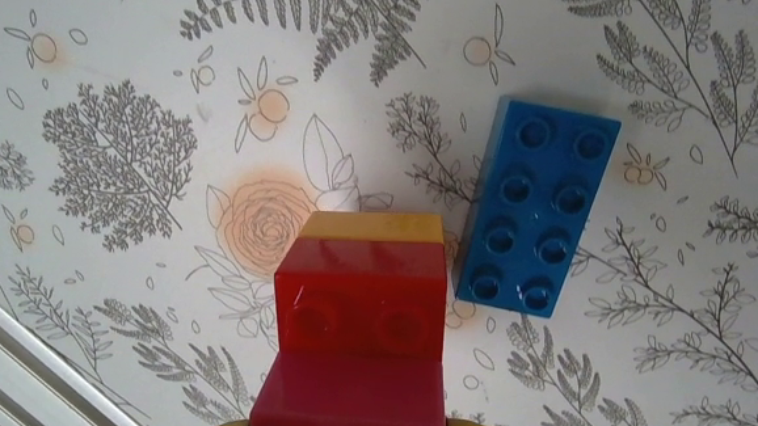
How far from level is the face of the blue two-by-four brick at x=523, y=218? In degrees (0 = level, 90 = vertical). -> 3 degrees
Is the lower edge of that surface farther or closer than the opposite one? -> Farther
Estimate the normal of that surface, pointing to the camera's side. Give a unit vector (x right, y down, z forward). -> [-0.12, 0.28, -0.95]
